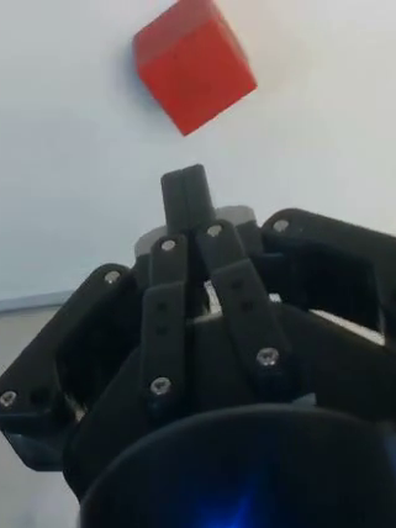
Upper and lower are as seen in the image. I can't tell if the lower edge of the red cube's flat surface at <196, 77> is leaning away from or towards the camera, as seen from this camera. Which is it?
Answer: away
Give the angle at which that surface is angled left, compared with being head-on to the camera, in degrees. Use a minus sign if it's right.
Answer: 4
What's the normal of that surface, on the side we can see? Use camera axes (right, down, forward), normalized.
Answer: x=-0.06, y=0.63, z=-0.78
